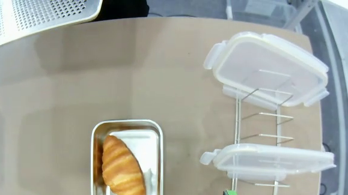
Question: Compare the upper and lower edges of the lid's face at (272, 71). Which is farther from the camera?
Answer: The lower edge

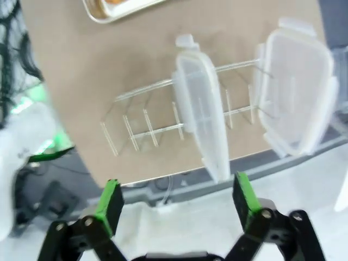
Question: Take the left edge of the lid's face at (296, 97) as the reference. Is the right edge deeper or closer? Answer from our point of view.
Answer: Closer

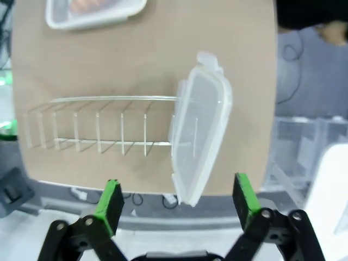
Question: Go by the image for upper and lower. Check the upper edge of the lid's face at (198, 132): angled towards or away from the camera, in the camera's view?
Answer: Away from the camera

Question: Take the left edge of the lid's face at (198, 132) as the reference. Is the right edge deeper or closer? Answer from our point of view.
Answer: Closer

